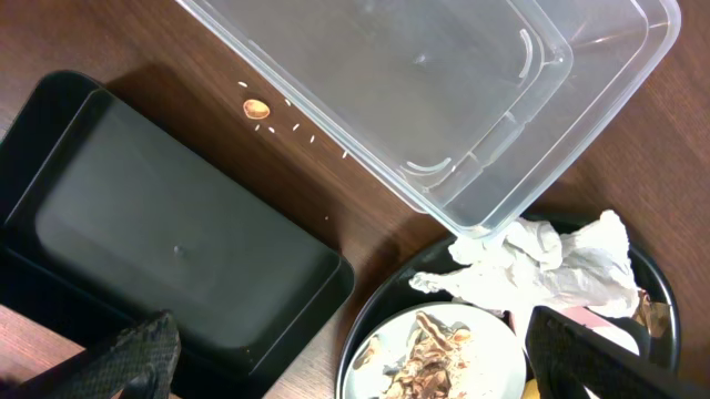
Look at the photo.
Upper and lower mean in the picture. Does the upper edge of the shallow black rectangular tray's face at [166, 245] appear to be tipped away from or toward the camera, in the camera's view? Toward the camera.
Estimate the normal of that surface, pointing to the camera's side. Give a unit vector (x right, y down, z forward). x=0.10, y=0.24, z=-0.97
